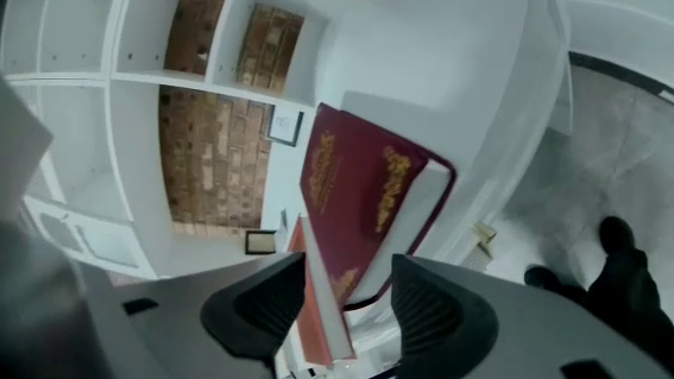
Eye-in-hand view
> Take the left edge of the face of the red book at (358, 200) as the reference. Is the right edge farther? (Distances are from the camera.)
no
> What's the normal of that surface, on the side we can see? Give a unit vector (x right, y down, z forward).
(-0.90, -0.08, -0.44)
